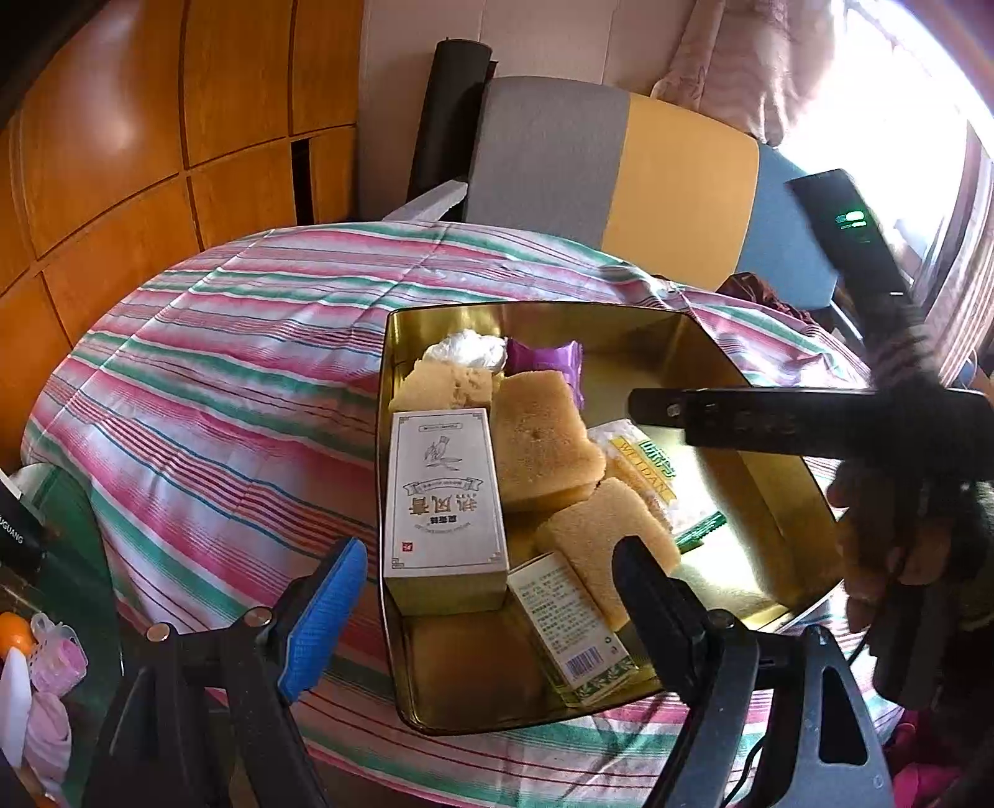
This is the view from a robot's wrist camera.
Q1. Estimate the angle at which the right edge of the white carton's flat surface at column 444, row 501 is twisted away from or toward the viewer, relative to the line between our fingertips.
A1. Away by 2 degrees.

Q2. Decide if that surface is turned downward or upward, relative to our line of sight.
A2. Up.

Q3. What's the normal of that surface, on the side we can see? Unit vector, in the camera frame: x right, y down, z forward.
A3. (0.06, -0.73, -0.68)

